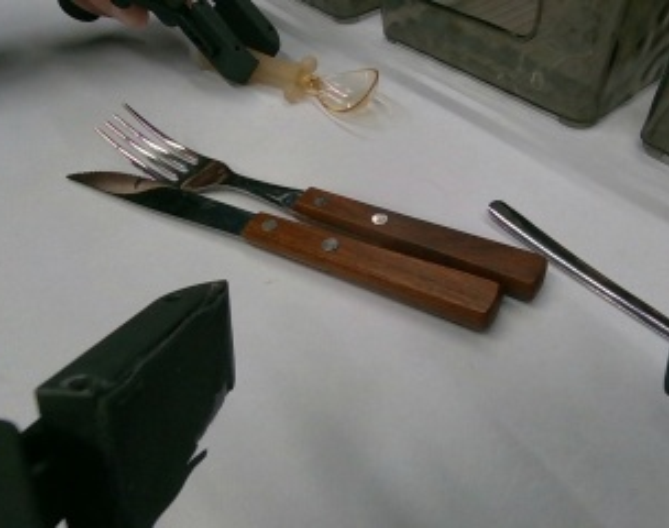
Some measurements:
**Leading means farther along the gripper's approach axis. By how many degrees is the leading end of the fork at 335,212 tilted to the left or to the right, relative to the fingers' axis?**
61 deg left.

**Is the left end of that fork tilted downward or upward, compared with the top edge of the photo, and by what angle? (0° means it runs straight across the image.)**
17 deg up.

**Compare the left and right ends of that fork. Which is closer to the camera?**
Right.

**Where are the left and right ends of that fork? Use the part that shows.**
95,138 and 544,277

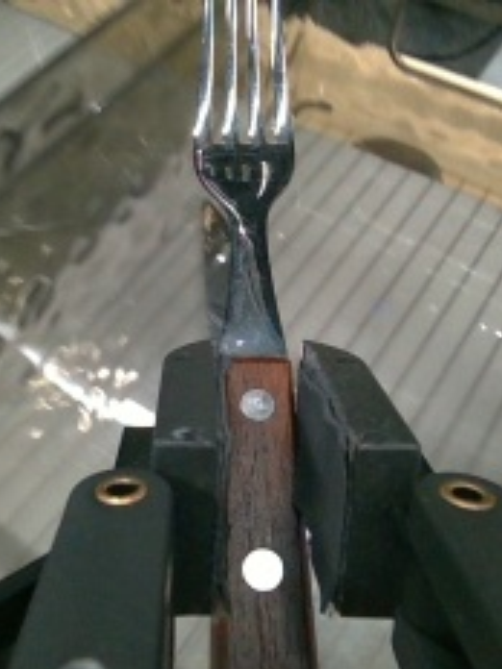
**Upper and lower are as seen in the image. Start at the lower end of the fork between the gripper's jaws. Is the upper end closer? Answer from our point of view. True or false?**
False.

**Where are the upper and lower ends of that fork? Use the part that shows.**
262,1 and 242,356

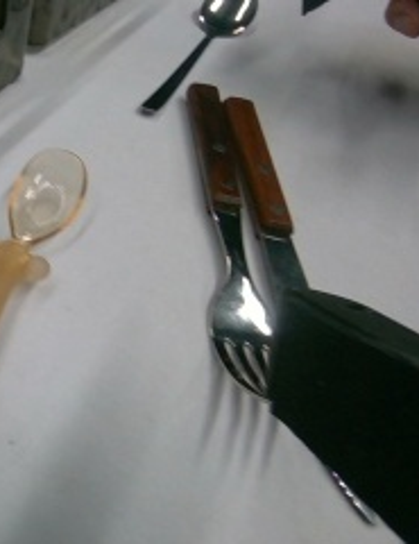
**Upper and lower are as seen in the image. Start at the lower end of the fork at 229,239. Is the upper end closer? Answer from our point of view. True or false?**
False.

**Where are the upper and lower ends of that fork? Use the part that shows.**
204,81 and 252,398

